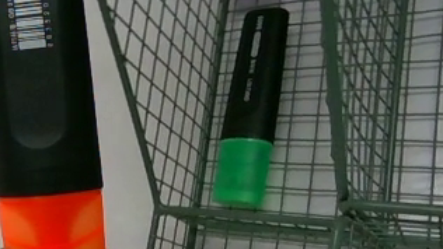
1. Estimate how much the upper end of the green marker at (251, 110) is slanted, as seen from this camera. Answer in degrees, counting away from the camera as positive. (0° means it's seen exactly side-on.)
22
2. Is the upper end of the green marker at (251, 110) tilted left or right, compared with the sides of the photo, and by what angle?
right by 8 degrees
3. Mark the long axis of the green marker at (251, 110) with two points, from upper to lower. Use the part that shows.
(266, 6) and (237, 207)
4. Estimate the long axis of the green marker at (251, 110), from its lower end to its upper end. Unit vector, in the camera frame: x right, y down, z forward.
(0.13, -0.93, 0.33)
